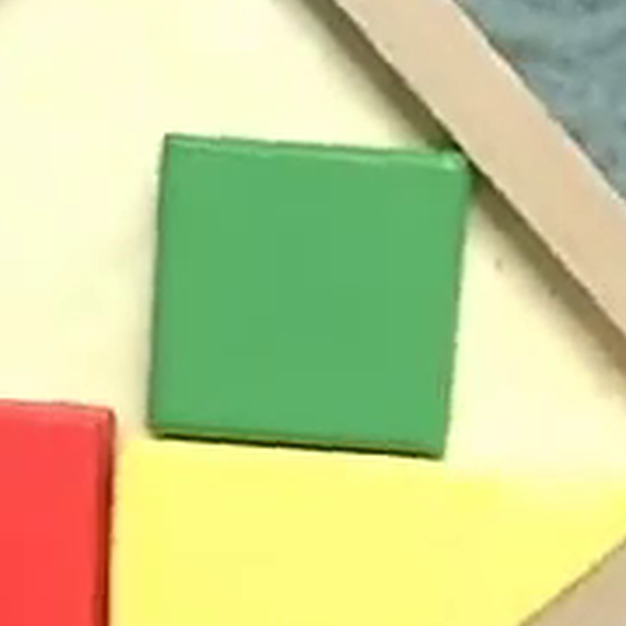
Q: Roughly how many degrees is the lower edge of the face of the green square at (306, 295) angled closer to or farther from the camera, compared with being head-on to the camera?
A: 2° farther from the camera.
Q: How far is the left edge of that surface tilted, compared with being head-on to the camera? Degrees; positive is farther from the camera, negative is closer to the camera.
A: 11
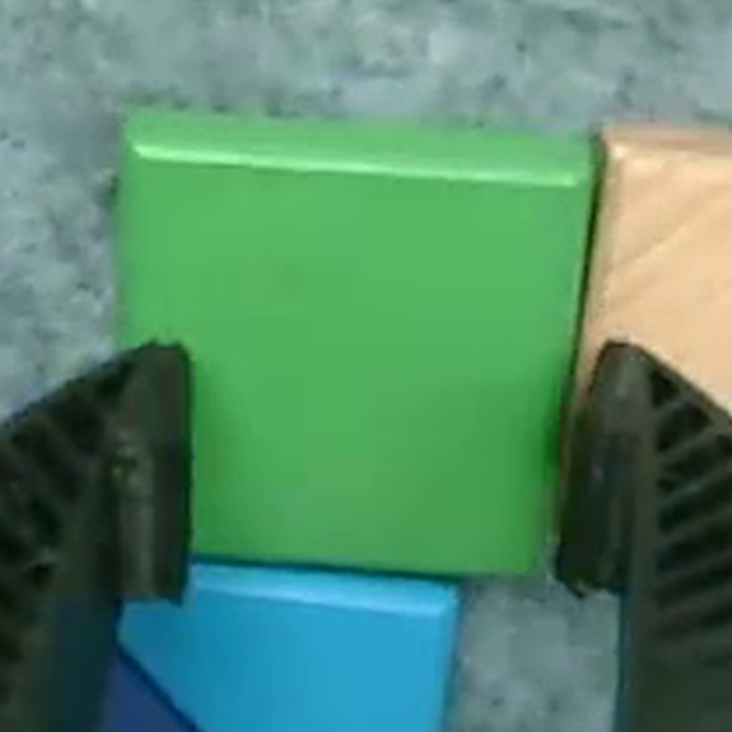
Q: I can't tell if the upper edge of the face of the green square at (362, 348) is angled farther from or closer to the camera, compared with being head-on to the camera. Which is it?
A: Closer to the camera.
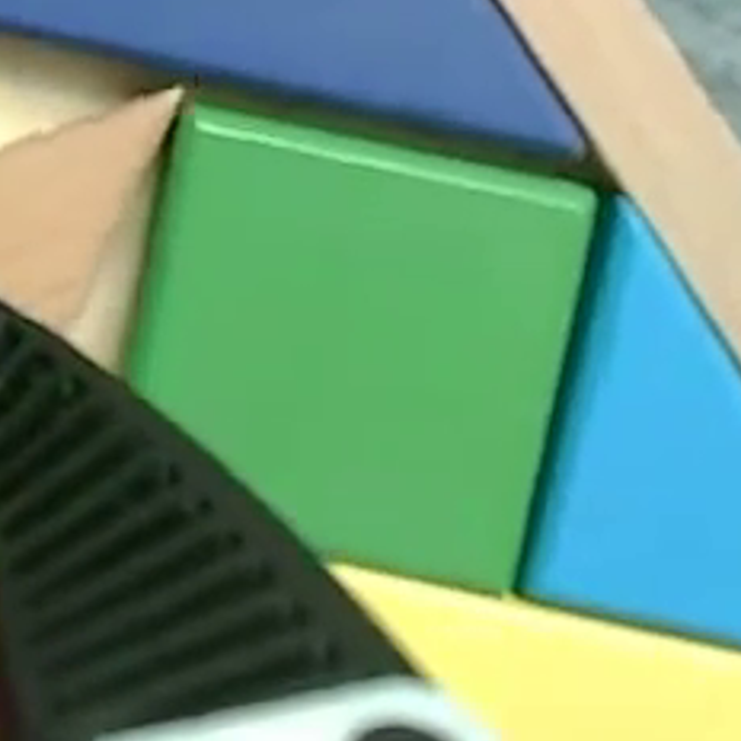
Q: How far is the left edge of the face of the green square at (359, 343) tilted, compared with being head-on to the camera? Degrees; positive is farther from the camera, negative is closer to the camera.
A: -11
